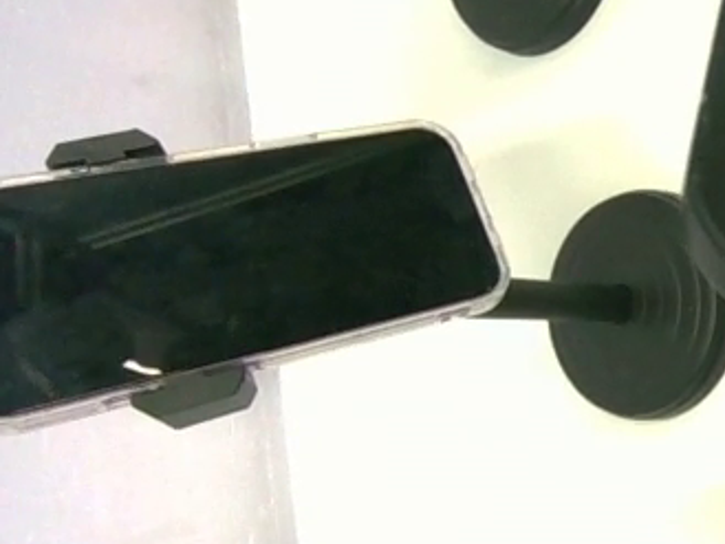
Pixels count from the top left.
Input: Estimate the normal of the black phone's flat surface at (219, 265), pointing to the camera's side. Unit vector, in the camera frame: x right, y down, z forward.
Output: (0.04, -0.34, -0.94)
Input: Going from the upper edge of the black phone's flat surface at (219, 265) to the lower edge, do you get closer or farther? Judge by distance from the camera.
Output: Closer
